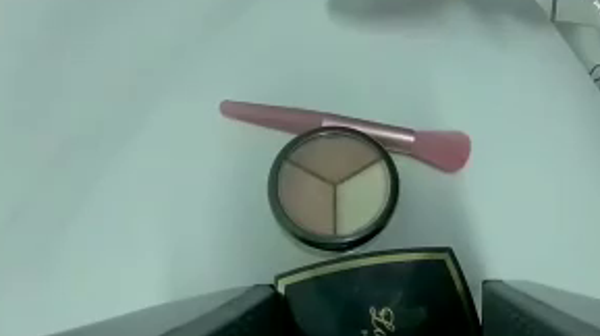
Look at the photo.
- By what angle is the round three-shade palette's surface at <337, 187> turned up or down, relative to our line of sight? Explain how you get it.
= Normal (right, down, forward): x=-0.09, y=-0.41, z=-0.91
Result: 20° up
